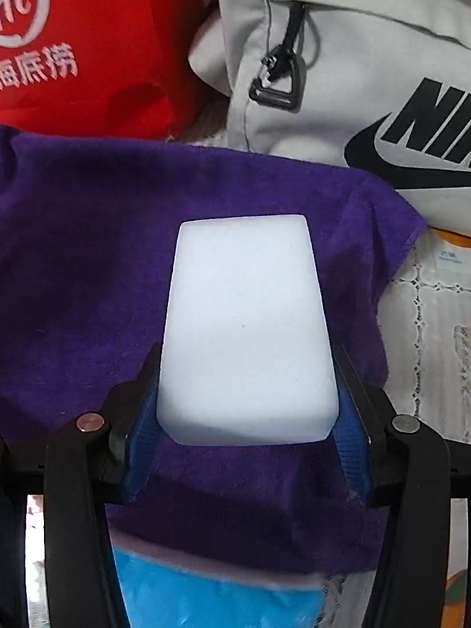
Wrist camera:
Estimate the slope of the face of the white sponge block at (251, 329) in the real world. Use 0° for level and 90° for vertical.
6 degrees

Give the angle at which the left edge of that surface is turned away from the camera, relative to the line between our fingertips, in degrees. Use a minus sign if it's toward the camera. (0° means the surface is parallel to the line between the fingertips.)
4

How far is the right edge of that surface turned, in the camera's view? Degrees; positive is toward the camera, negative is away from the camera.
4

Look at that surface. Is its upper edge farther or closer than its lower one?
Farther

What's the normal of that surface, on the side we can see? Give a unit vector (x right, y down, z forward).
(-0.10, -0.54, -0.84)

